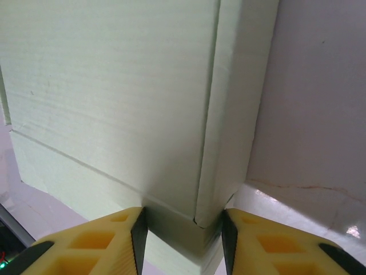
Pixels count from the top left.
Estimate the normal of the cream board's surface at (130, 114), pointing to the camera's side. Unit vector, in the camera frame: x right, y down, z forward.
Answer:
[-0.54, 0.24, -0.81]
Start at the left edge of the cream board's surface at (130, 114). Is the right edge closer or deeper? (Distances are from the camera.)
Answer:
closer
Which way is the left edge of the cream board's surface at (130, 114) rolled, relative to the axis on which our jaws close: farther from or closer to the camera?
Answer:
farther
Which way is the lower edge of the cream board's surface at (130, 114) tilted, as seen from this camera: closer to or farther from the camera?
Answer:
farther
